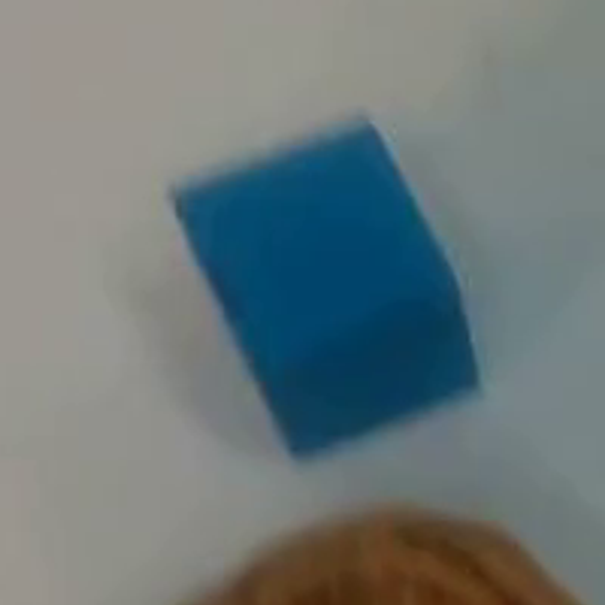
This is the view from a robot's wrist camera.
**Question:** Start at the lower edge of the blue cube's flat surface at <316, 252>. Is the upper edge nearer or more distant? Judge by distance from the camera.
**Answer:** more distant

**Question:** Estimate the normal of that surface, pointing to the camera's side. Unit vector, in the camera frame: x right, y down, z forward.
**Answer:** x=-0.17, y=-0.53, z=-0.83

